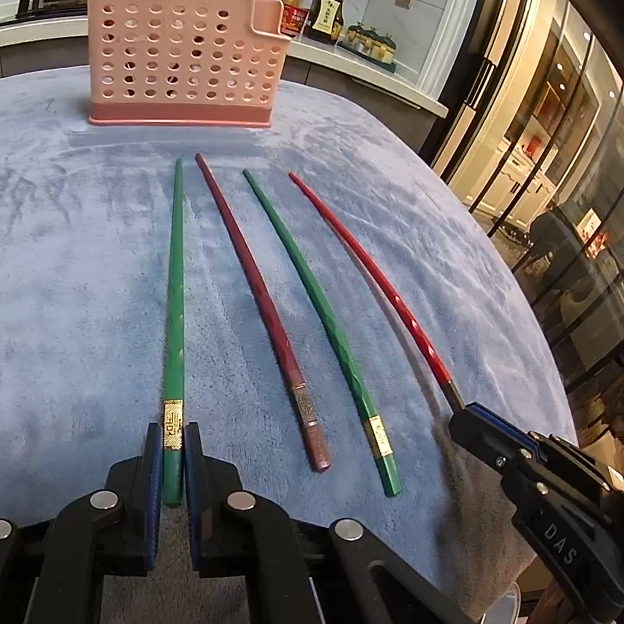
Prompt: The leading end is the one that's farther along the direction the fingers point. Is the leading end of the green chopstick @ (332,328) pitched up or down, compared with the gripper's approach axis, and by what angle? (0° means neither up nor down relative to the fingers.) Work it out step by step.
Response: Ends: upper (244,170); lower (395,496)
Axis, lower to upper (right, down, forward): [-0.38, -0.80, 0.45]
Fingers: [-0.39, -0.18, 0.90]
Result: 44° up.

